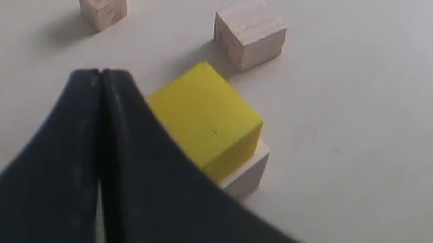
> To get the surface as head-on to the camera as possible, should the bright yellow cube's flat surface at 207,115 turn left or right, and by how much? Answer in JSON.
{"turn": "left", "degrees": 6}
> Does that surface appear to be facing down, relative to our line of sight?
No.
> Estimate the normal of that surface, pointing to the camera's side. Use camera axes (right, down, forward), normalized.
(0.10, -0.42, -0.90)
